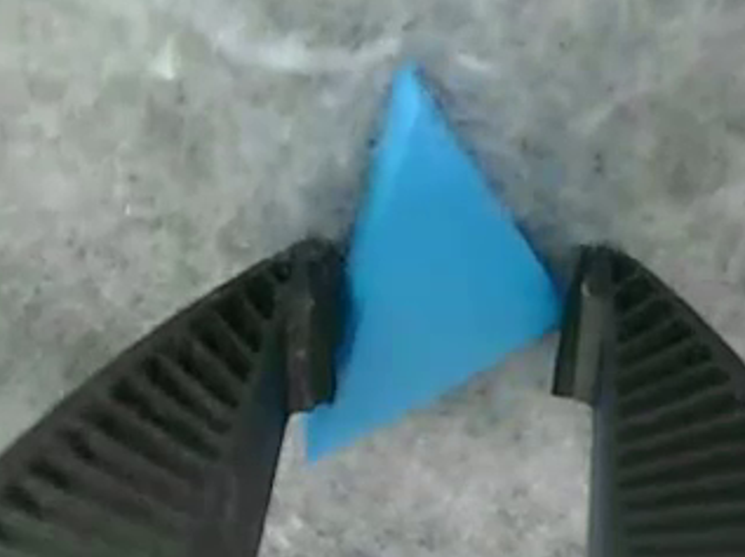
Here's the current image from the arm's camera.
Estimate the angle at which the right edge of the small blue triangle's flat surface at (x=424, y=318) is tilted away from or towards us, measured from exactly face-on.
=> 6 deg away from us.
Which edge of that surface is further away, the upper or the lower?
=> The lower edge.
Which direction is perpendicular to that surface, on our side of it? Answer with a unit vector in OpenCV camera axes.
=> [0.04, 0.49, -0.87]
